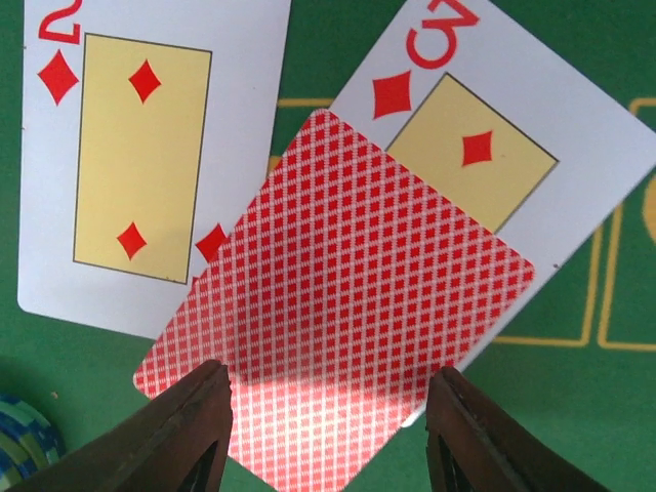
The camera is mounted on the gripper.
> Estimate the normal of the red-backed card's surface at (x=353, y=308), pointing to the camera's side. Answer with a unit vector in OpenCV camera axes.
[-0.11, 0.16, -0.98]
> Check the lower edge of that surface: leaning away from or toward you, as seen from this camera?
away
